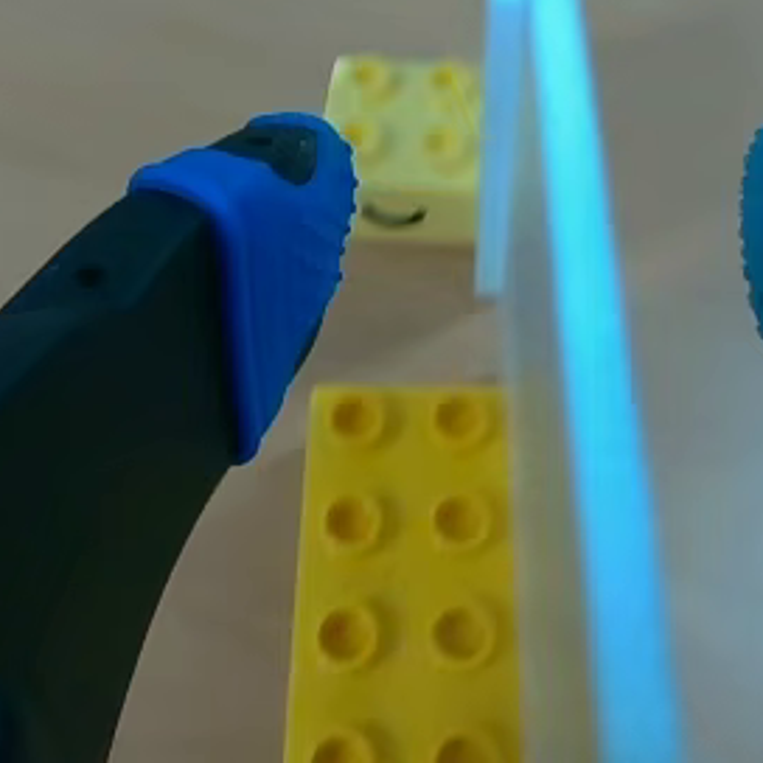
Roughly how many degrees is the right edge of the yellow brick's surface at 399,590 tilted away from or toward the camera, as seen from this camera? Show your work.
Normal (right, down, forward): (-0.05, -0.48, -0.88)
Result: toward by 2°
